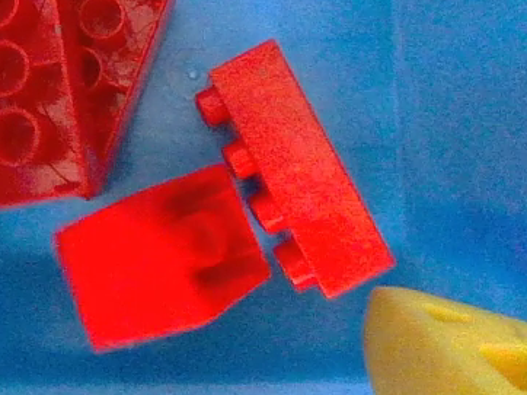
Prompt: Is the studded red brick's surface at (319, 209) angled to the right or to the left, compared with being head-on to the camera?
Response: Right.

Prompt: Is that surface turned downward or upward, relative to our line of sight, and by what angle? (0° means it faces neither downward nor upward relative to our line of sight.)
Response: Down by 6 degrees.

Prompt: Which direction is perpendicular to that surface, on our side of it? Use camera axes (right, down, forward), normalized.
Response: (0.13, 0.08, -0.99)

